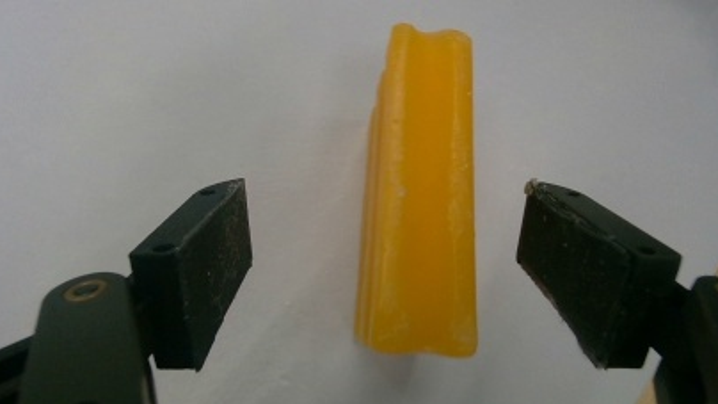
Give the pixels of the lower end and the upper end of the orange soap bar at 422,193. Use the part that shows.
421,355 and 422,24
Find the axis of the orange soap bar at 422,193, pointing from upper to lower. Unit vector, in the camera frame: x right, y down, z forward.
[-0.05, 0.95, -0.32]
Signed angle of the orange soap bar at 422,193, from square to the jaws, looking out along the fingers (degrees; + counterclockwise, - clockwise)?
-4
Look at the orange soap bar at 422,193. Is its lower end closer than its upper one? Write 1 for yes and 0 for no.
1
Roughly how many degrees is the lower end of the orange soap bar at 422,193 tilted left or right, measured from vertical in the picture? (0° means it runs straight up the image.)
0 degrees.
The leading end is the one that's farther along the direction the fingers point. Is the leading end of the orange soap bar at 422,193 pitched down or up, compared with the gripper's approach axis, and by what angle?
Up by 55 degrees.
